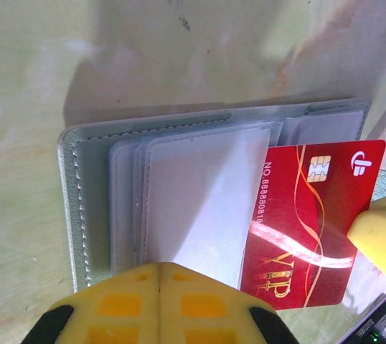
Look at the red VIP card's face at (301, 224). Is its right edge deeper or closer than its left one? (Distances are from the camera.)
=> Deeper.
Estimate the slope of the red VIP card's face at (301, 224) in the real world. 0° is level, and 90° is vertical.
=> 24°.
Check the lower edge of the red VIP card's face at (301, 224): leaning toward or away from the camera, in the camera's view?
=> Away.
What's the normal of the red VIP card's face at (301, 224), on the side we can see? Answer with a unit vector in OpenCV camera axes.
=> x=0.26, y=0.37, z=-0.89
